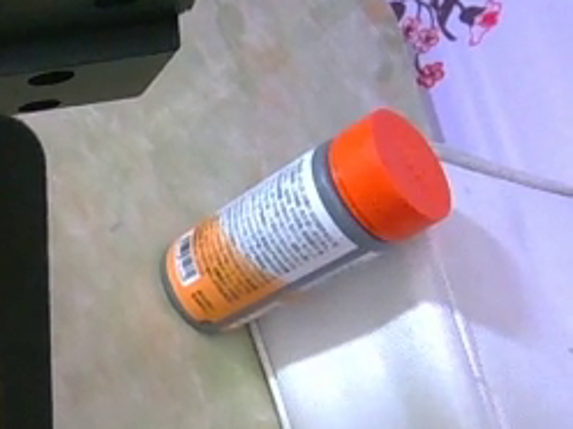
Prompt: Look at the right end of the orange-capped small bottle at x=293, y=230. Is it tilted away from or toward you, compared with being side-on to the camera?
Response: Toward me

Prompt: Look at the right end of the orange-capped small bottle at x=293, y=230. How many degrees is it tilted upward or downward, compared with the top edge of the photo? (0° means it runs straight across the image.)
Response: 29° upward

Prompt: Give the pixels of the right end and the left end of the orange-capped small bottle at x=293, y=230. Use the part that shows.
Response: x=435, y=152 and x=169, y=299

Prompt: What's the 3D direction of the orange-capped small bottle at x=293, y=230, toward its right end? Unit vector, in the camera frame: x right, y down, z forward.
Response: [0.79, -0.46, -0.42]

